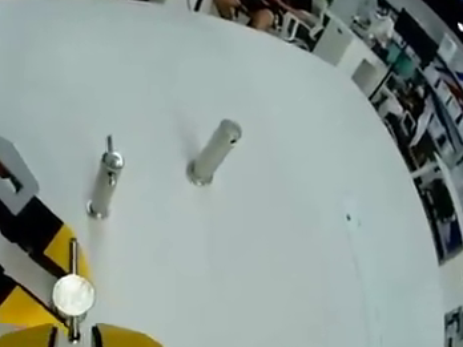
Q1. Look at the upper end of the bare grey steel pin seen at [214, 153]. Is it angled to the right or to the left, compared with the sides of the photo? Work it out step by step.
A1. Ends: upper [235, 122]; lower [192, 182]
Result: to the right

